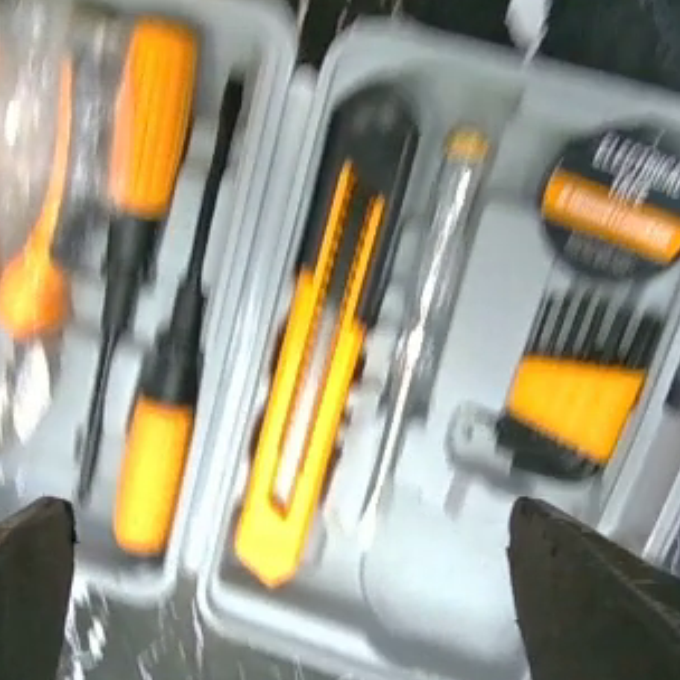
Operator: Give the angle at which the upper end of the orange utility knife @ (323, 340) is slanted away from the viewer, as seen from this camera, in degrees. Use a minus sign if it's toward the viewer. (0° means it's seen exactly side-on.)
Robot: -14
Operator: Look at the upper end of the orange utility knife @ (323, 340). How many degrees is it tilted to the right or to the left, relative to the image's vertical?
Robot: Right by 15 degrees.
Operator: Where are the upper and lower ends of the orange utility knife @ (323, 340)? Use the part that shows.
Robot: (390, 86) and (259, 582)
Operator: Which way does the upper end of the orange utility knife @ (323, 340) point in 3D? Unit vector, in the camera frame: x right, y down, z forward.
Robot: x=0.25, y=-0.94, z=-0.22
